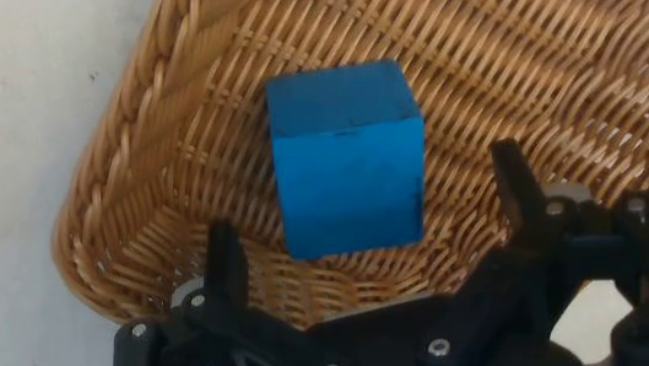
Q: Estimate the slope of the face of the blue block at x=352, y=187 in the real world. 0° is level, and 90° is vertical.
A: 2°.
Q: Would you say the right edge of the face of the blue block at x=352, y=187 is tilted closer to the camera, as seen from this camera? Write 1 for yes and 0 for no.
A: 0
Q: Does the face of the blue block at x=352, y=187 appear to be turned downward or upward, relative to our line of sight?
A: Down.
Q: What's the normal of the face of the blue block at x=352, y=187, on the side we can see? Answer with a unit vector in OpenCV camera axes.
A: (0.13, 0.48, -0.87)
